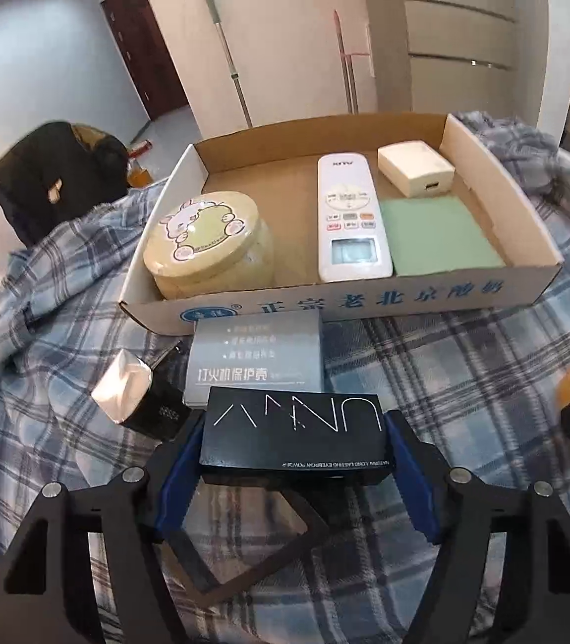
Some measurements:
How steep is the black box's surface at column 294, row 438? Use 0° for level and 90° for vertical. 22 degrees.
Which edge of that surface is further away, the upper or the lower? The upper edge.
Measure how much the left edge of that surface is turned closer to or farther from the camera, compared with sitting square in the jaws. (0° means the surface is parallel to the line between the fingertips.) 7 degrees closer to the camera.
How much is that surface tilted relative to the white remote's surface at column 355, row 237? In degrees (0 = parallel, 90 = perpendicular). 22 degrees.
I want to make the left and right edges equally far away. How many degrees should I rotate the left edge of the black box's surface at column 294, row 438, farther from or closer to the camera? Turn it 8 degrees farther from the camera.
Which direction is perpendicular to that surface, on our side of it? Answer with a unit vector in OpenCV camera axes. (0.10, -0.72, -0.69)
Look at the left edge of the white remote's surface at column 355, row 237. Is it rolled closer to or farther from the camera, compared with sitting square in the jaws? Farther from the camera.
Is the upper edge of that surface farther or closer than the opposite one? Farther.
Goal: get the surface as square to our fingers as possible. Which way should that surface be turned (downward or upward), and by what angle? Turn it 45 degrees downward.
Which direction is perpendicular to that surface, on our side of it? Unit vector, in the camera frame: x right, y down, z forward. (-0.19, -0.52, -0.83)
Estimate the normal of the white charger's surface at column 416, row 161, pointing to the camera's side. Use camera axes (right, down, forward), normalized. (-0.22, -0.45, -0.87)
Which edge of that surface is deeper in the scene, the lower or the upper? The upper edge.
